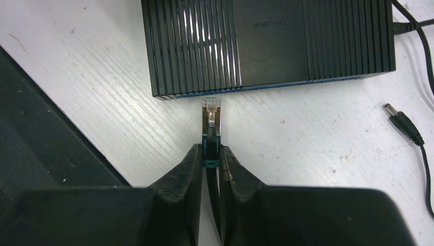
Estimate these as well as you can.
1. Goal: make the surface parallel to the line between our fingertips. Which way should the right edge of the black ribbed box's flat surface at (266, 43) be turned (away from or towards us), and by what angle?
Turn it towards us by 3°.
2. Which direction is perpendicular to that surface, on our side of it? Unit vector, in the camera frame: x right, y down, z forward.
(0.07, 0.04, -1.00)
